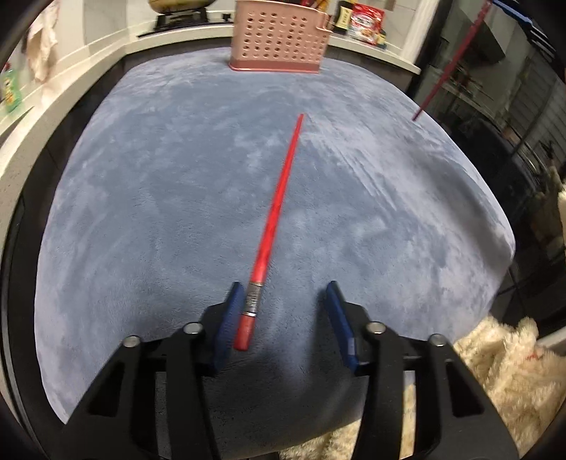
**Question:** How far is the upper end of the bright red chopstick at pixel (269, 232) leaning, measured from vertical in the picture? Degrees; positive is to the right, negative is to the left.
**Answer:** 15

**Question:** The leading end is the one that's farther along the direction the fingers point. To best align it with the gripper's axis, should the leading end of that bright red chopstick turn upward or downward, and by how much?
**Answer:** turn it 42° down

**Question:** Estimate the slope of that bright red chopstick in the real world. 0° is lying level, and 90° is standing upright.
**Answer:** 0°

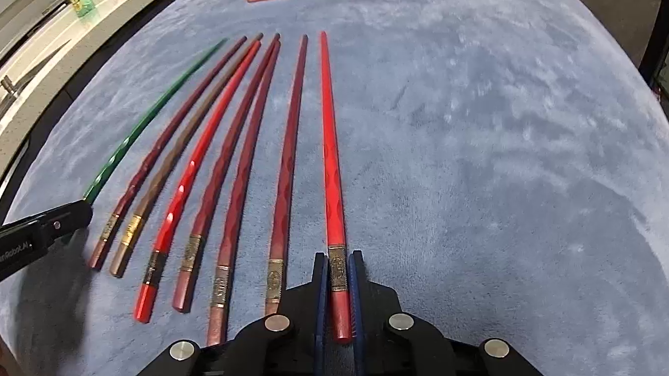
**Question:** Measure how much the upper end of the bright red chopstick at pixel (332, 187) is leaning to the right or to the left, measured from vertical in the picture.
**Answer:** 4° left

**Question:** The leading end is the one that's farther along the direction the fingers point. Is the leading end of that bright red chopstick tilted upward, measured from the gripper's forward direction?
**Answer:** yes

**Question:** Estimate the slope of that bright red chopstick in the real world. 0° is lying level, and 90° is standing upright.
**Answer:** 2°

